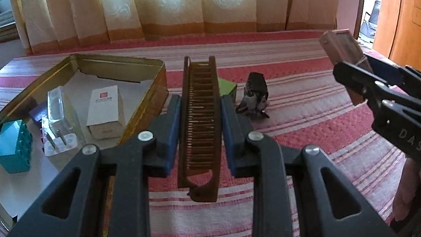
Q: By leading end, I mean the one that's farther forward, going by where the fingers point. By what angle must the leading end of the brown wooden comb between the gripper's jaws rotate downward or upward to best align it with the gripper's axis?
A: turn it 34° downward
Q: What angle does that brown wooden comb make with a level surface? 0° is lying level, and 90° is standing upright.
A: 23°
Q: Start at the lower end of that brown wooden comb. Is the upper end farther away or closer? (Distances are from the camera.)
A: farther away
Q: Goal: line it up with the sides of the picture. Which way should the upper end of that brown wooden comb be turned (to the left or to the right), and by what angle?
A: turn it 2° to the left
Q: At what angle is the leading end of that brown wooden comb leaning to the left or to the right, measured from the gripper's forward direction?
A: 2° to the right
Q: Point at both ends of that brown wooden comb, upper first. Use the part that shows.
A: (x=202, y=56) and (x=198, y=202)
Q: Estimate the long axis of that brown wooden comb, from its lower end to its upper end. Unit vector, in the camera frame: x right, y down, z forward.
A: (0.00, -0.93, 0.36)
